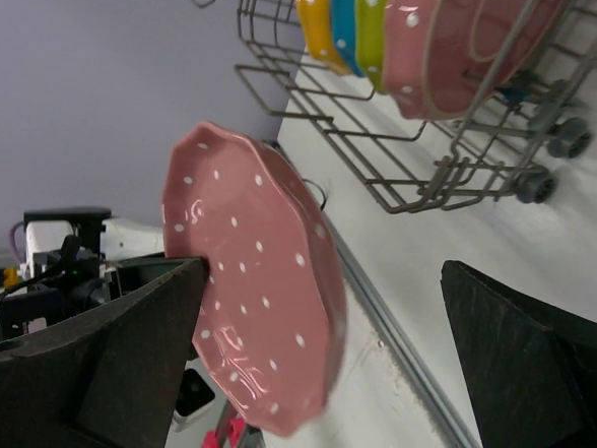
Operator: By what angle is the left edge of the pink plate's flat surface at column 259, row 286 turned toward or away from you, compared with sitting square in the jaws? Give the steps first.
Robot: Normal (right, down, forward): [-0.76, 0.19, -0.62]
Line between the fingertips: [1.00, -0.01, -0.07]
Result: away from me by 46 degrees
